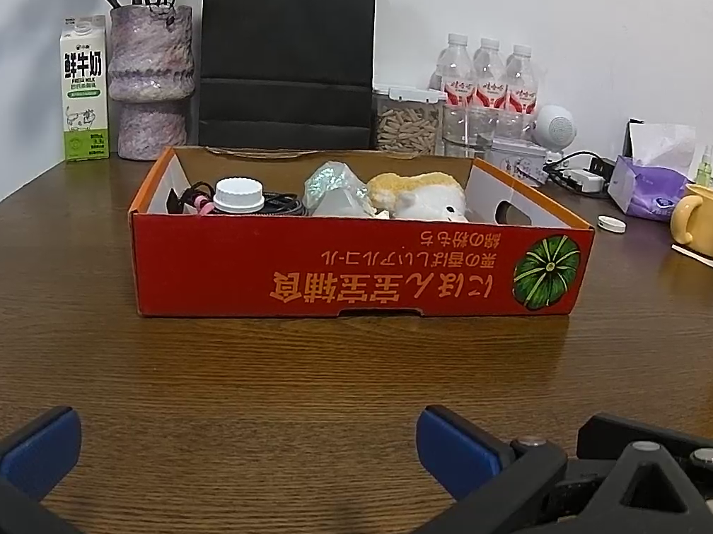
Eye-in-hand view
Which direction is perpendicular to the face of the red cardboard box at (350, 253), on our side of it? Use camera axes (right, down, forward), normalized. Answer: (0.21, 0.45, -0.87)
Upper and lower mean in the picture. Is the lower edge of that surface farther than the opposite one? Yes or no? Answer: Yes
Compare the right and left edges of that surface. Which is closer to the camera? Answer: Left
